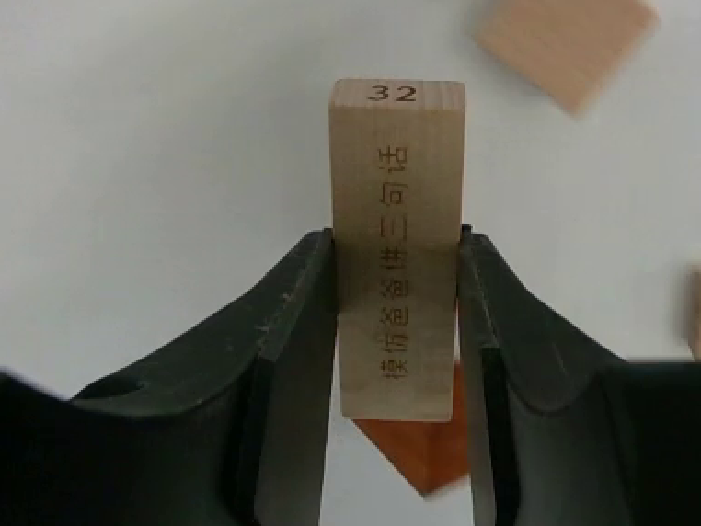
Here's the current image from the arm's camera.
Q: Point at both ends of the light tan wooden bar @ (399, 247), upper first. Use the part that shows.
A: (398, 79) and (399, 424)
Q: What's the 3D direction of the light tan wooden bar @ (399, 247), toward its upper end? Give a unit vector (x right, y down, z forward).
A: (-0.04, -0.84, -0.53)
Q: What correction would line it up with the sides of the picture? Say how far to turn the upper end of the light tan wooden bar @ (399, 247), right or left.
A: 0 degrees
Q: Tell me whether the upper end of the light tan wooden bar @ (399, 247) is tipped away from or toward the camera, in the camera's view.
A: Toward the camera
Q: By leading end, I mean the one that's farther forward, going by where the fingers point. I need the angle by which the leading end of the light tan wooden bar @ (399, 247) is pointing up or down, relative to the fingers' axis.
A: Up by 64 degrees
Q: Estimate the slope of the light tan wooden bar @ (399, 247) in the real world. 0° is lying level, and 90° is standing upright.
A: 5 degrees
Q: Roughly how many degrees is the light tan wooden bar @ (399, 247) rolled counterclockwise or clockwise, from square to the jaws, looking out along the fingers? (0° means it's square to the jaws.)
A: Clockwise by 1 degree
